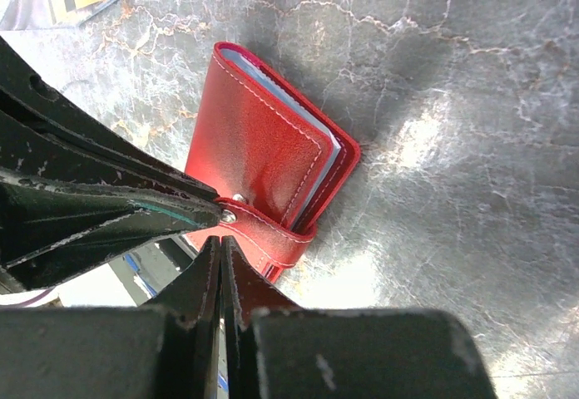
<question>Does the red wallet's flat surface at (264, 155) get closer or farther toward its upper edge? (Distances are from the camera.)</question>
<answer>closer</answer>
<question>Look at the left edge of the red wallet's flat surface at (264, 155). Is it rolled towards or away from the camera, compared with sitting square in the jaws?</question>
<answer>away</answer>
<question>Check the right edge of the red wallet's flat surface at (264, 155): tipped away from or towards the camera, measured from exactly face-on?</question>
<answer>towards</answer>
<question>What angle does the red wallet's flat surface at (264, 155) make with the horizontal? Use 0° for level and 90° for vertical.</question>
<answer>3°</answer>
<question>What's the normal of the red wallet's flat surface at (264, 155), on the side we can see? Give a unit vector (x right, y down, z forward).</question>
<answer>x=-0.64, y=0.28, z=-0.72</answer>
